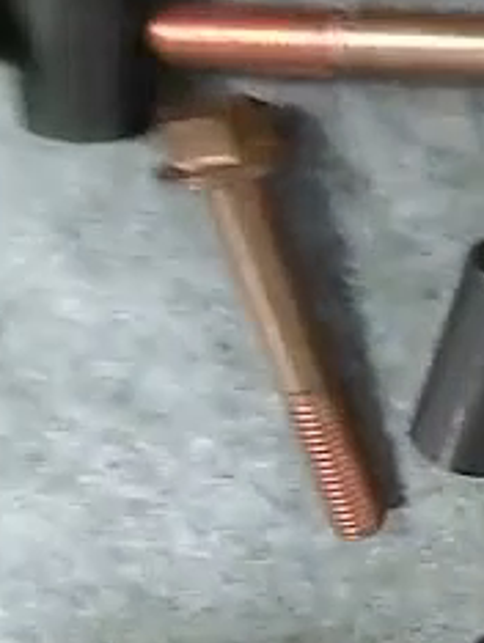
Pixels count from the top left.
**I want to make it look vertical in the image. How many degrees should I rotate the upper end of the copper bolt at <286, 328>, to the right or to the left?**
Turn it right by 20°.

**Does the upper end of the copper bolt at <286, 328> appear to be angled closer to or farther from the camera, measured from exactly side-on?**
Closer.

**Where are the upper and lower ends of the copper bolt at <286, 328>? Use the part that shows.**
<203, 105> and <364, 537>

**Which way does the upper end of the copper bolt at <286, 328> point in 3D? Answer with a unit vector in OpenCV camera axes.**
[-0.31, -0.90, -0.31]

